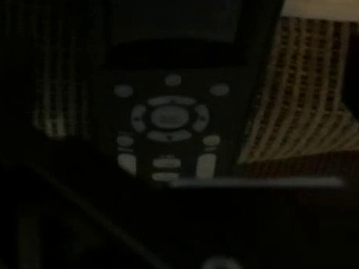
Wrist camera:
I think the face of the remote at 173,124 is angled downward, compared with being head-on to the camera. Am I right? Yes.
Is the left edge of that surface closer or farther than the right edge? Closer.
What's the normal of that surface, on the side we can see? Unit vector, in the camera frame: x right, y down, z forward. [0.09, 0.84, -0.54]
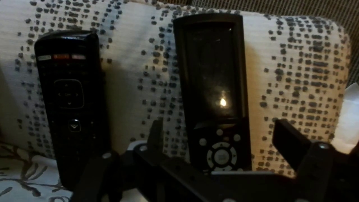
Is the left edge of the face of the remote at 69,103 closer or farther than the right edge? Farther.
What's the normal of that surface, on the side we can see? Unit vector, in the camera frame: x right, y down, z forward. [-0.09, 0.25, -0.96]
